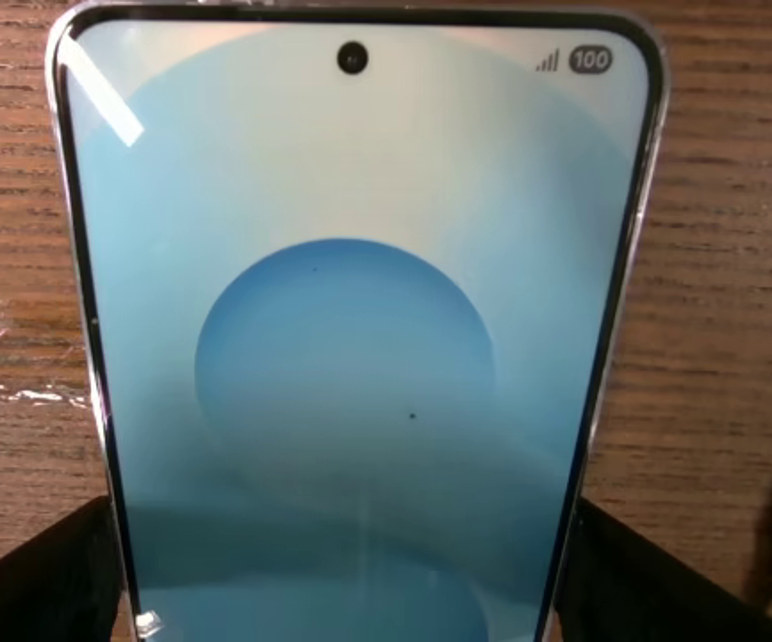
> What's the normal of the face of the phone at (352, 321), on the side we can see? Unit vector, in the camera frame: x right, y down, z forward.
[0.08, 0.33, -0.94]
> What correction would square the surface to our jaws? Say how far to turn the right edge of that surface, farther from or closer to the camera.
0 degrees.
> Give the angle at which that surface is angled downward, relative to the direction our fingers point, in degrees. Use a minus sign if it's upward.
-7
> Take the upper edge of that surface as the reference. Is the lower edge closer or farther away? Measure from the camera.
Farther away.
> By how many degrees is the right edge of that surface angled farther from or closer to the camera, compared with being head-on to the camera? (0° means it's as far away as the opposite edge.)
1 degree farther from the camera.
